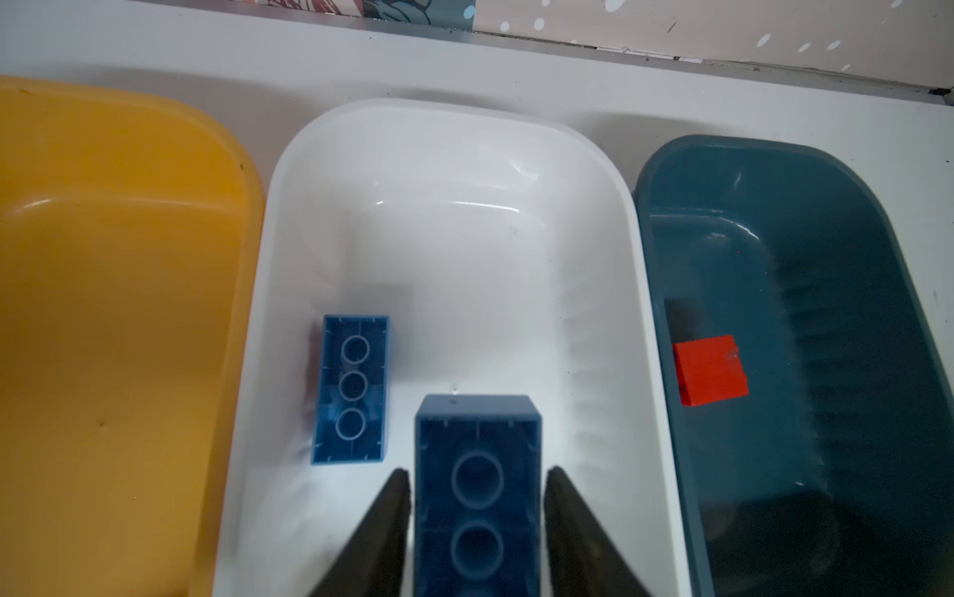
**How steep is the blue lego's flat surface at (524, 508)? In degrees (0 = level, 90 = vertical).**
12°

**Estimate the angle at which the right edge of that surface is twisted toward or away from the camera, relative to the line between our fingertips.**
0°

